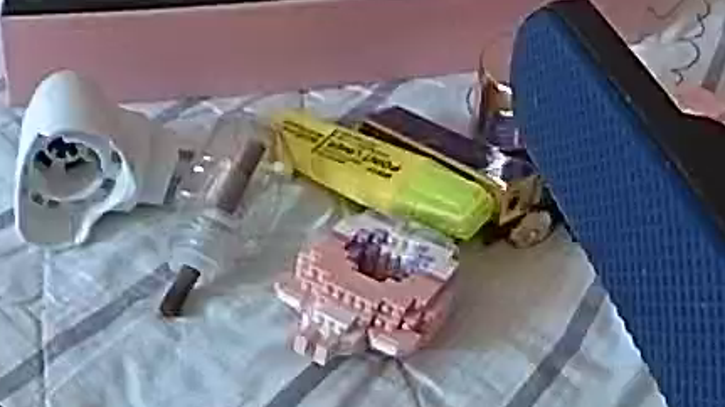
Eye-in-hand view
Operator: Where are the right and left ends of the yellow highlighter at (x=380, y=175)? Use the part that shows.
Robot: (x=491, y=220) and (x=270, y=127)
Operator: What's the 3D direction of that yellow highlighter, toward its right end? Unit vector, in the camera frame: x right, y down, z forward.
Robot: [0.73, 0.36, -0.58]
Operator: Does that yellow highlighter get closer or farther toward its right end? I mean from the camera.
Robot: Closer
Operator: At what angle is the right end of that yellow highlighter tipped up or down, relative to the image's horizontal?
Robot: Down by 23 degrees
